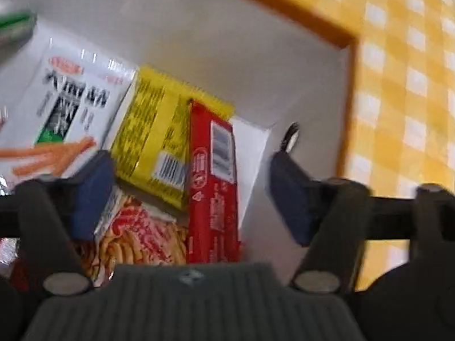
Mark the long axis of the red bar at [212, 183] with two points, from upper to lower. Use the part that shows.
[211, 102] and [212, 263]

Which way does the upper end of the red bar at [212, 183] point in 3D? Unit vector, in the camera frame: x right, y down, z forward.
x=-0.03, y=-0.88, z=0.48

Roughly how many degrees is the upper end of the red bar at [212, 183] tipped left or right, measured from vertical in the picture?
0°.

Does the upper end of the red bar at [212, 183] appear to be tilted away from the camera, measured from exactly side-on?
Yes.

